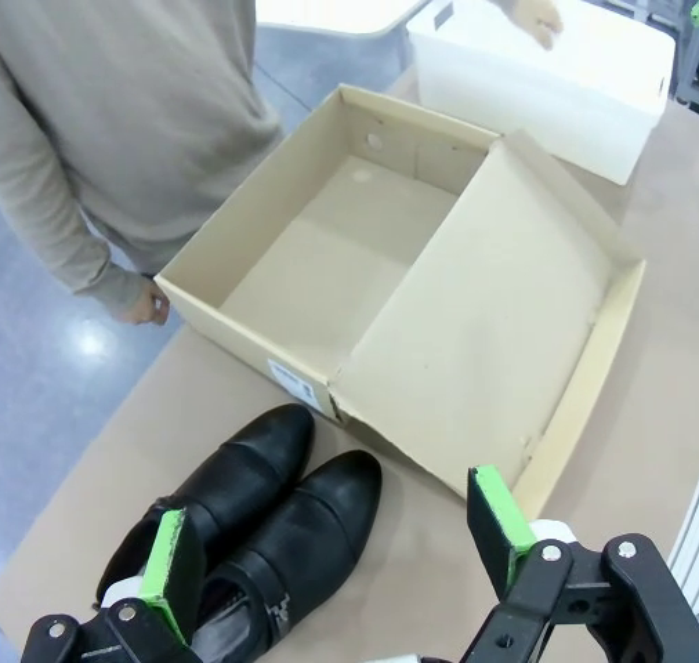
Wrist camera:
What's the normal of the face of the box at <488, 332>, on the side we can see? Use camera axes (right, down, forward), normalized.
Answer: [0.38, -0.11, -0.92]
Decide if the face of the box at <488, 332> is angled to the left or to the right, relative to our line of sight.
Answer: Right
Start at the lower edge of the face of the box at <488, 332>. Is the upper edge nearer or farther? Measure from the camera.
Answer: Farther
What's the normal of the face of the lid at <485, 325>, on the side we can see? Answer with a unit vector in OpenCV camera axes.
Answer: [0.38, -0.11, -0.92]
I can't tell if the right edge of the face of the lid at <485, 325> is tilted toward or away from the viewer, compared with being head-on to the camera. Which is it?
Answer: Away
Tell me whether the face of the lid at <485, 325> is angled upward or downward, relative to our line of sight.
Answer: Up
